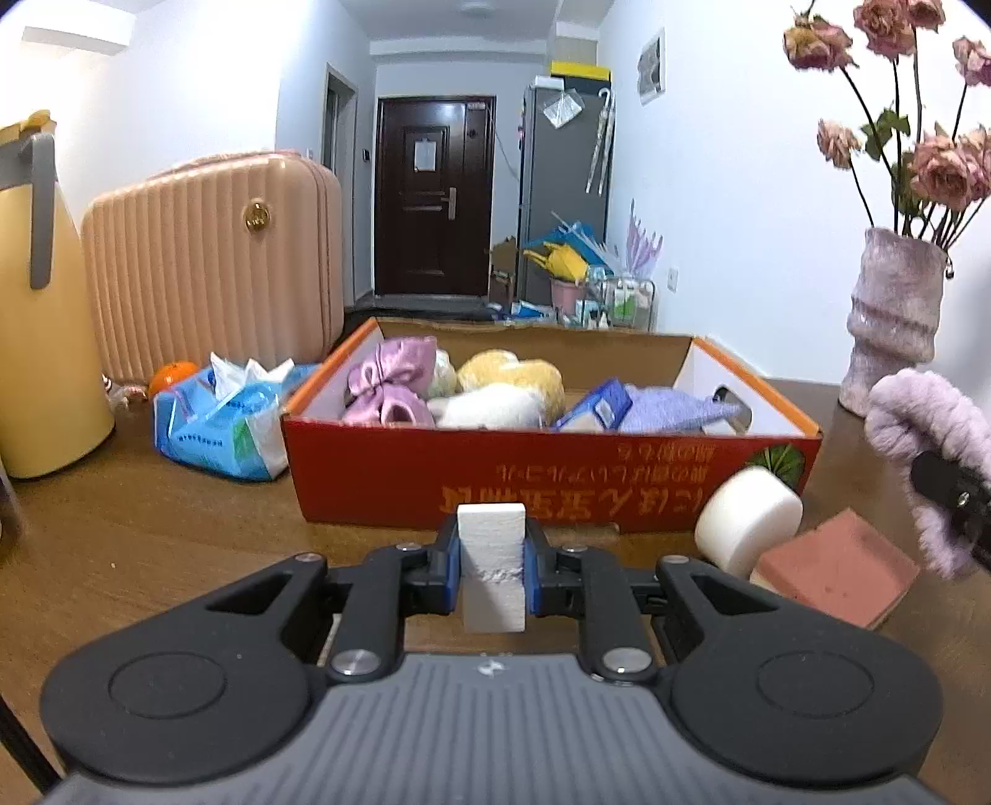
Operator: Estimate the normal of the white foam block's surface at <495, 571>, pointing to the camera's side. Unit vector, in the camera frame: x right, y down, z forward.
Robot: [-0.02, 0.10, -0.99]
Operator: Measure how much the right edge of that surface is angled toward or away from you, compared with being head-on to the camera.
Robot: 1° toward.
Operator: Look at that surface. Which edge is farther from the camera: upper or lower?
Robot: Lower.
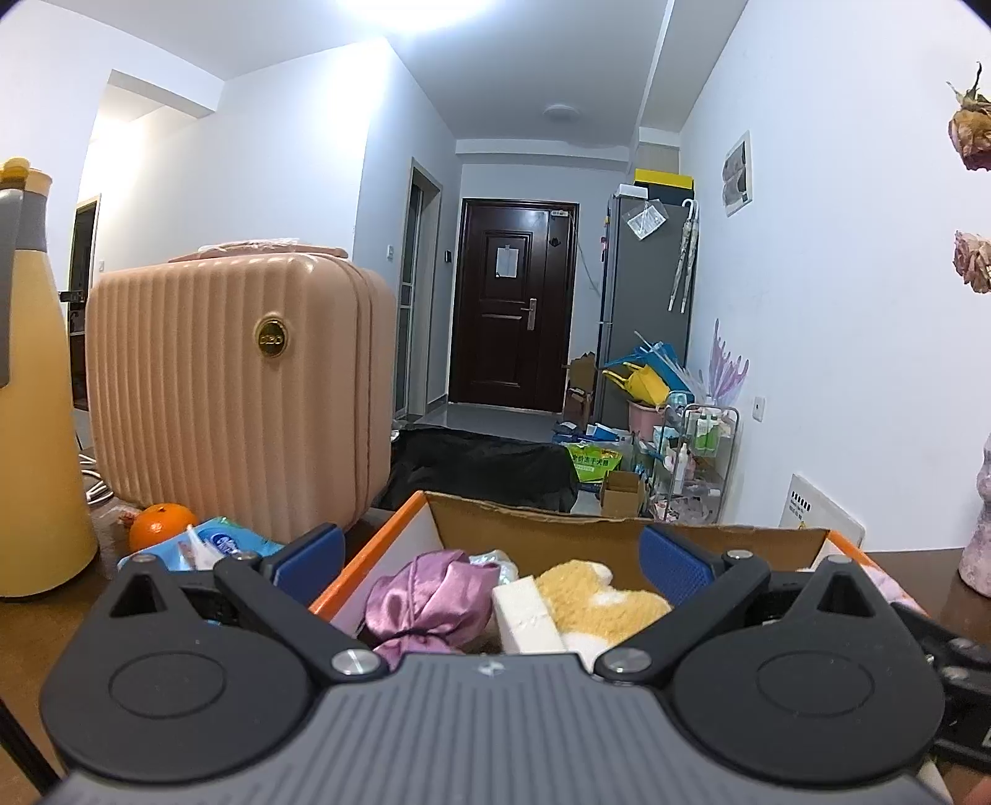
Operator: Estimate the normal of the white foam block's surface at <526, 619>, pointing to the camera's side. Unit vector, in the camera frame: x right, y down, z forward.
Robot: [0.08, -0.73, -0.67]
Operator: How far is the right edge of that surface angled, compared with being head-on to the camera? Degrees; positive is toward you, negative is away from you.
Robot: -9
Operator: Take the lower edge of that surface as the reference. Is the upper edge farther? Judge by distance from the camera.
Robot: Yes.
